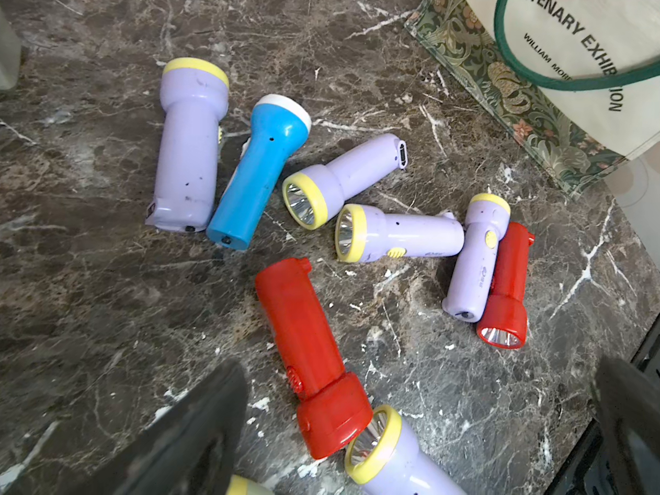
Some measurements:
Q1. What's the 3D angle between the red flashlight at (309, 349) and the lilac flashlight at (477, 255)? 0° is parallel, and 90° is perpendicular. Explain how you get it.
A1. Ends: lower (344, 446); upper (277, 262)
Axis, upper to lower (right, down, forward): (0.40, 0.88, -0.24)
Other ends: upper (494, 195); lower (459, 318)
Other axis, lower to upper: (0.46, -0.84, 0.29)
Result: 51°

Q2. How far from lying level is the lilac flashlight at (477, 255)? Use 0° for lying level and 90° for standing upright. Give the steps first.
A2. Ends: upper (494, 195); lower (459, 318)
Axis, lower to upper (right, down, forward): (0.46, -0.84, 0.29)
Up: (0.27, -0.27, -0.92)
Result: 5°

